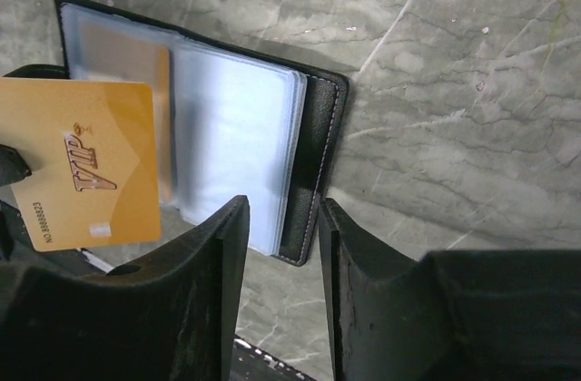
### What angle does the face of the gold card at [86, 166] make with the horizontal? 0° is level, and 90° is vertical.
42°

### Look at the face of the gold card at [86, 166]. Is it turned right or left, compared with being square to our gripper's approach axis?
Right

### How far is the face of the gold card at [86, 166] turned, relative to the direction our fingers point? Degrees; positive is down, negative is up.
-12

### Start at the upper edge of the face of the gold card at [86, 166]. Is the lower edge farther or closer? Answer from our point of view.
Farther

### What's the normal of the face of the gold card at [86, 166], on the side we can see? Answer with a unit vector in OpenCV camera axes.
(0.26, 0.66, -0.71)

